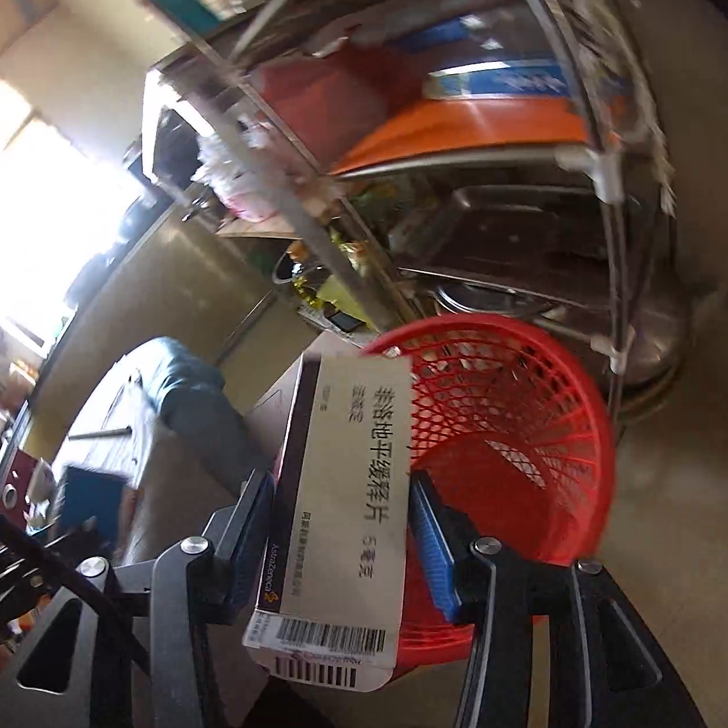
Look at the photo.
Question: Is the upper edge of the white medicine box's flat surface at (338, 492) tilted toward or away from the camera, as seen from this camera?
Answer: away

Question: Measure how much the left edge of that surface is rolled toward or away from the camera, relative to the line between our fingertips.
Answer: away by 4 deg

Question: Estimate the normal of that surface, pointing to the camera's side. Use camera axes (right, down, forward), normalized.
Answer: [-0.01, -0.61, -0.79]

